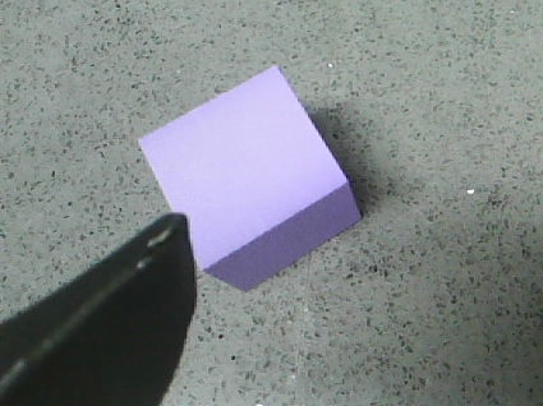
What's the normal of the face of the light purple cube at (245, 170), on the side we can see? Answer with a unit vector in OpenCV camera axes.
x=-0.21, y=-0.24, z=-0.95
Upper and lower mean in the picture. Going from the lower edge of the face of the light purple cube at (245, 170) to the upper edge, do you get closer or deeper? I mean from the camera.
deeper
